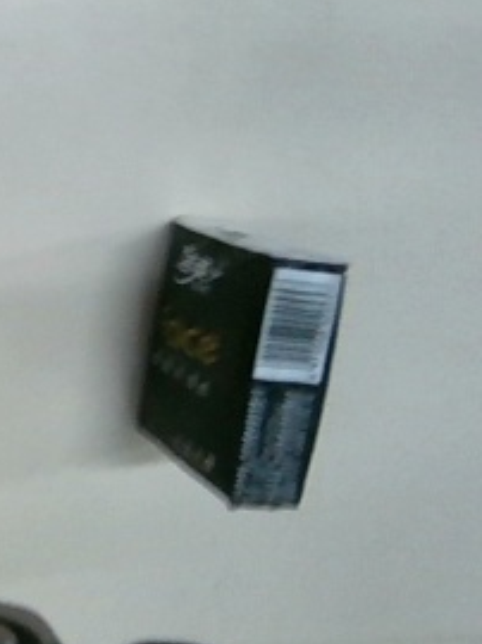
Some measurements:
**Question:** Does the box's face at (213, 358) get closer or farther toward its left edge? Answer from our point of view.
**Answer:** farther

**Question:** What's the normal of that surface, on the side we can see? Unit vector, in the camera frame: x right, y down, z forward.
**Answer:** x=-0.78, y=-0.03, z=-0.62

